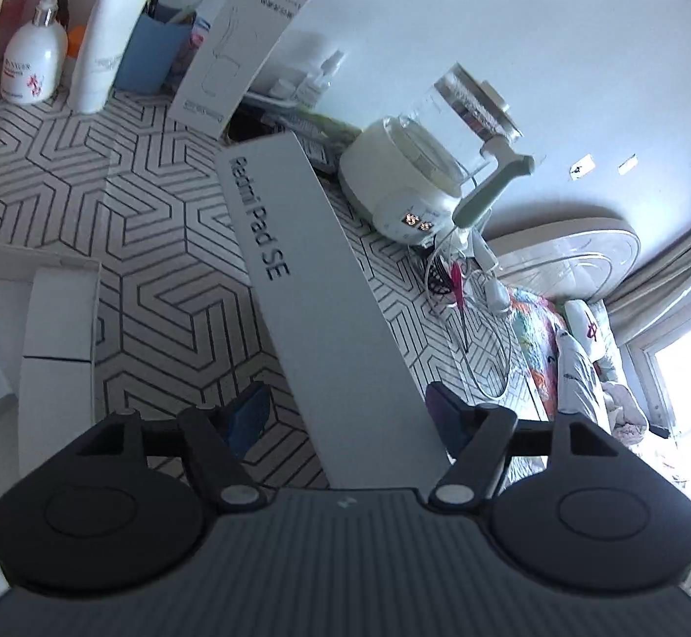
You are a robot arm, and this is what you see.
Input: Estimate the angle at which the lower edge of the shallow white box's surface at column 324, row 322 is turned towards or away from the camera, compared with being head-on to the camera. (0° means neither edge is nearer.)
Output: Towards by 17°
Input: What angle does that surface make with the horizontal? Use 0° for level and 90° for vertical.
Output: 36°
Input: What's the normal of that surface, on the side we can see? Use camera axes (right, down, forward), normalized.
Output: x=0.07, y=-0.31, z=-0.95
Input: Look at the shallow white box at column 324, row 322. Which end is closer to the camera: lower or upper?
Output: Lower
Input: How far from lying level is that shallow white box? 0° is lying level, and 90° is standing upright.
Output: 0°
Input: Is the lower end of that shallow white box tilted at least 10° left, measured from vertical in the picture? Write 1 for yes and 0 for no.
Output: 0
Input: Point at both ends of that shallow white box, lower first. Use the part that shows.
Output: column 402, row 503 and column 251, row 138
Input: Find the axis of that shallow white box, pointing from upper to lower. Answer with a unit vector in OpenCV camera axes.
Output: x=0.39, y=0.89, z=-0.25
